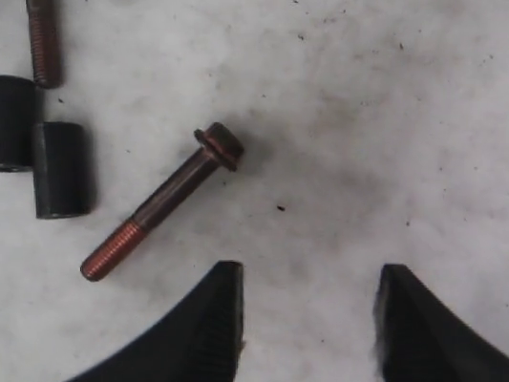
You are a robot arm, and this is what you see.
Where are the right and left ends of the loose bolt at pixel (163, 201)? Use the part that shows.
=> (232, 134) and (85, 277)
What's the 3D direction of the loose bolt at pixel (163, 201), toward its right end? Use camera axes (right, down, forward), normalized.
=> x=0.71, y=-0.71, z=-0.05
